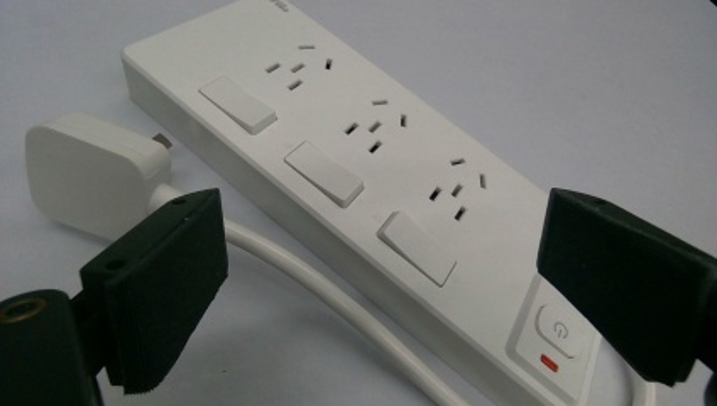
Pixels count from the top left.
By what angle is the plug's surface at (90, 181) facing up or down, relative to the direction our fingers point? 13° down
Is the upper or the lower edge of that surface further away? the lower edge
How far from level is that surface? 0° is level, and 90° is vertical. 65°
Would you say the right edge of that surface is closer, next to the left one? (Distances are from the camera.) yep
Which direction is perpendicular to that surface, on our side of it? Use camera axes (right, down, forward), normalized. x=-0.09, y=0.51, z=-0.86
